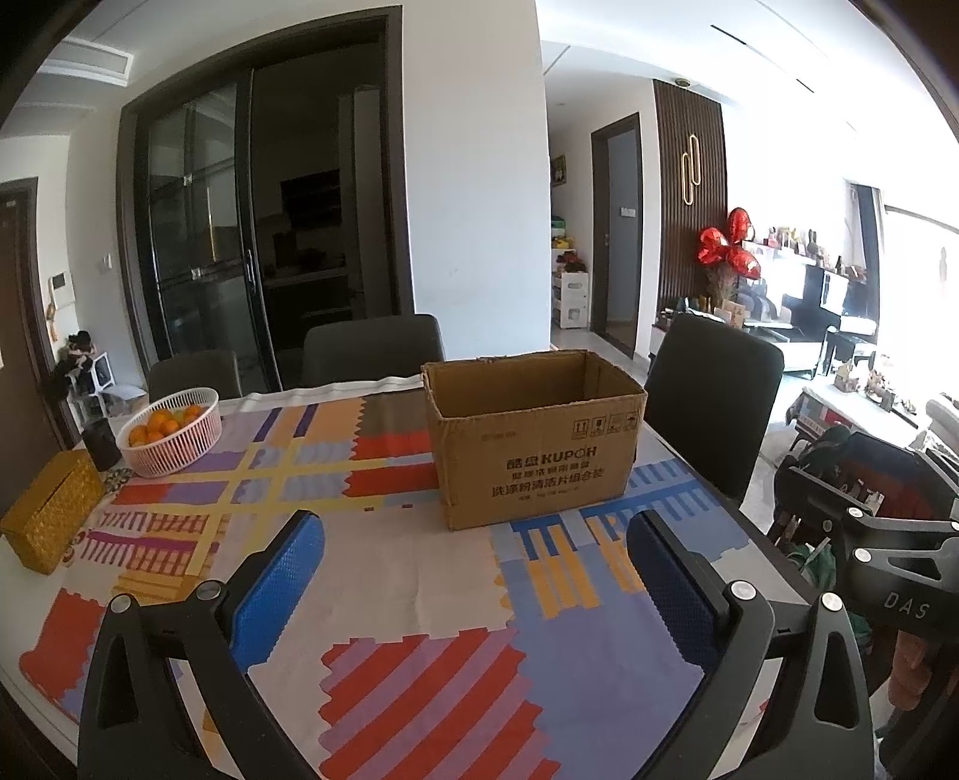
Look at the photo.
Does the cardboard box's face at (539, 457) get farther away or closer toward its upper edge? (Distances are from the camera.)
Closer.
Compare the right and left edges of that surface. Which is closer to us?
The left edge.
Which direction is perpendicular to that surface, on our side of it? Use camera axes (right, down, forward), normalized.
x=0.20, y=0.43, z=-0.88
